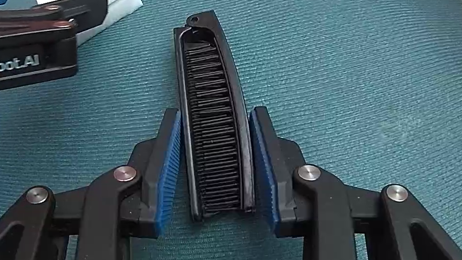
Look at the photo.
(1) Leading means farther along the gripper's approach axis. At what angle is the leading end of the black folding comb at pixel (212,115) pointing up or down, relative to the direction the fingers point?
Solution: 34° up.
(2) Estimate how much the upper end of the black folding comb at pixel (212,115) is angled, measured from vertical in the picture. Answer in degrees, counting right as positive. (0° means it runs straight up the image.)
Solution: -7
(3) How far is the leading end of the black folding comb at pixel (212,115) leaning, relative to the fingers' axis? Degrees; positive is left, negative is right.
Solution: 7
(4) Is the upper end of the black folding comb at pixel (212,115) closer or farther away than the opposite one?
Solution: Farther away.
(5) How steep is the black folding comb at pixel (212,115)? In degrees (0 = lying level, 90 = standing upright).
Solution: 1°.
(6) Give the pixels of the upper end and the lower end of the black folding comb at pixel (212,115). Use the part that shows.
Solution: (200,12) and (225,217)
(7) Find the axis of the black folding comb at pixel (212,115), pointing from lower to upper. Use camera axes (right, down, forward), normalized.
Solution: x=-0.14, y=-0.91, z=0.39
